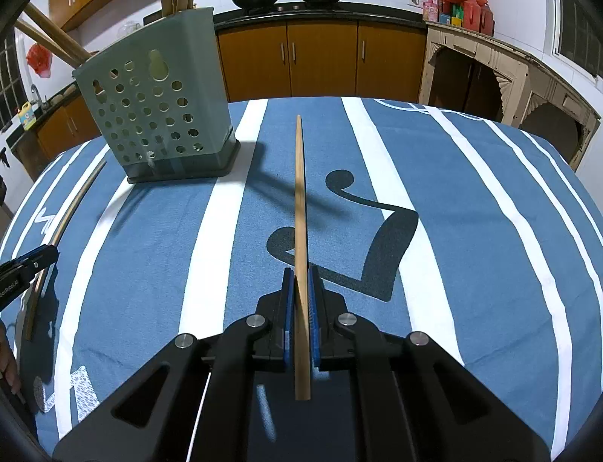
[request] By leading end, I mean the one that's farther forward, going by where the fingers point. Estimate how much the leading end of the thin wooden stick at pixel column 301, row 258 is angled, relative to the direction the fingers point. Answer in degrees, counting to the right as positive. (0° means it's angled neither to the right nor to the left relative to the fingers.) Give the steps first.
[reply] Ends: upper column 299, row 115; lower column 303, row 400
Axis, lower to upper (right, down, forward): [-0.01, -0.79, 0.61]
Fingers: [0.00, -0.31, 0.95]
Result: -1
